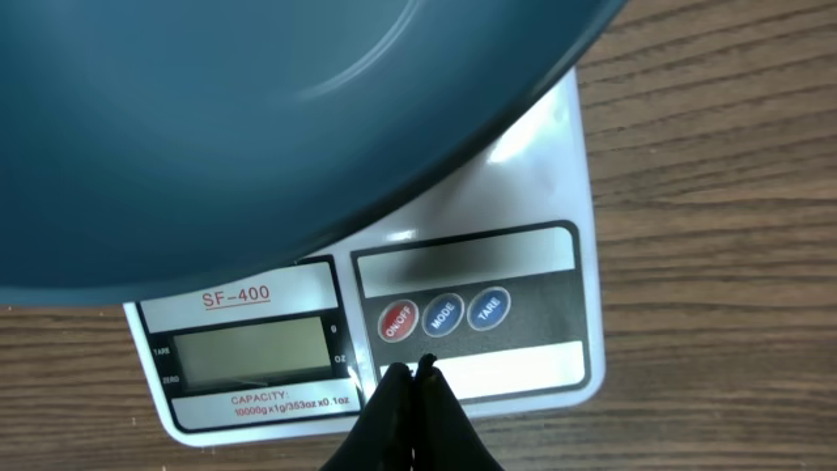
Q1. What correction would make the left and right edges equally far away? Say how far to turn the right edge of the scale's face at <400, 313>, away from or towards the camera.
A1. Turn it away from the camera by 6 degrees

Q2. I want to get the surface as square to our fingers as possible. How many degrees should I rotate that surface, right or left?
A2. Turn it right by 3 degrees

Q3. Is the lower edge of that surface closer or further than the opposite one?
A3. Further

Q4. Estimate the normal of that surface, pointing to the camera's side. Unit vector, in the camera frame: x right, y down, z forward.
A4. (-0.05, 0.19, -0.98)

